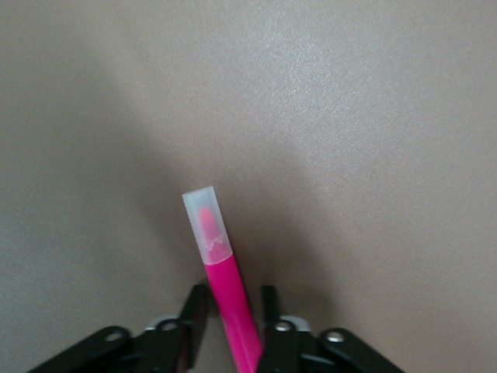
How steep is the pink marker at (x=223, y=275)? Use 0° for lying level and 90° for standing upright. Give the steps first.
Ends: upper (x=197, y=190); lower (x=254, y=372)
Axis, lower to upper (right, down, forward): [-0.30, -0.95, 0.04]
Up: [-0.06, 0.14, -0.99]
Result: 9°
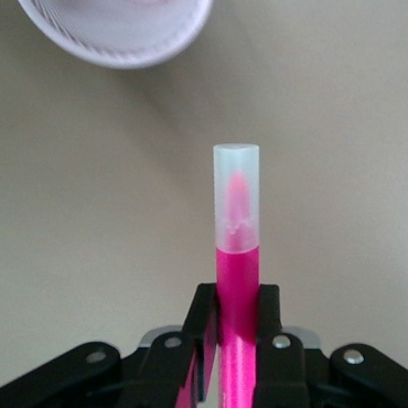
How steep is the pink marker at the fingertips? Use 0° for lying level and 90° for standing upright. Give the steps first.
Ends: upper (x=236, y=144); lower (x=241, y=407)
Axis, lower to upper (right, down, forward): [-0.02, -0.99, -0.15]
Up: [0.00, 0.66, -0.75]
Result: 32°
